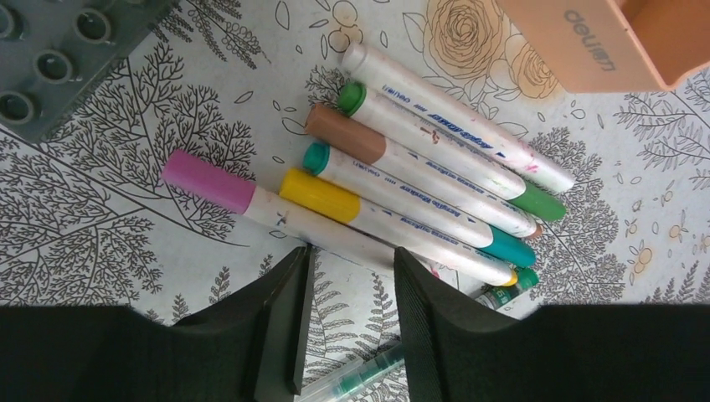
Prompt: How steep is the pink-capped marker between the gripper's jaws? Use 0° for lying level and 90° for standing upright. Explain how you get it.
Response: Ends: right (392,265); left (166,162)
Axis, left to right (right, down, forward): [0.82, 0.42, 0.39]
Up: [0.28, 0.25, -0.93]
Result: 2°.

